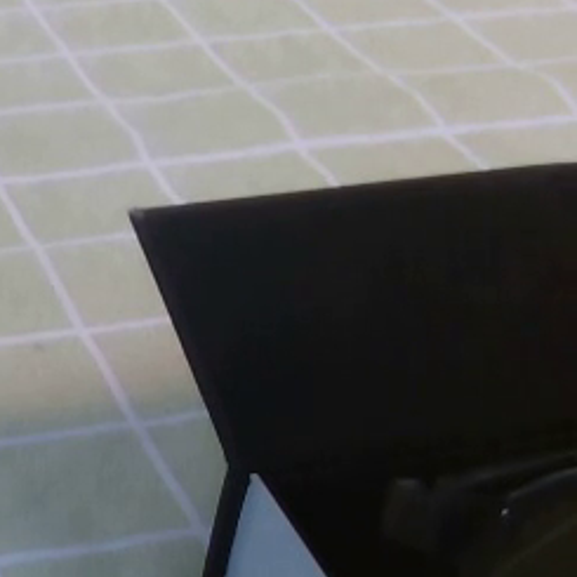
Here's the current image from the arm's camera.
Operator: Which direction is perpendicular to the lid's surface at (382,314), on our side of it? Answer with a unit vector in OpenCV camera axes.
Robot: [0.34, -0.50, -0.80]
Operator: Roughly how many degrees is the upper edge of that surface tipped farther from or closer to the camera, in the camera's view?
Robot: Farther from the camera by 31 deg
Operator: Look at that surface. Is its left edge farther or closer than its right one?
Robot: Closer
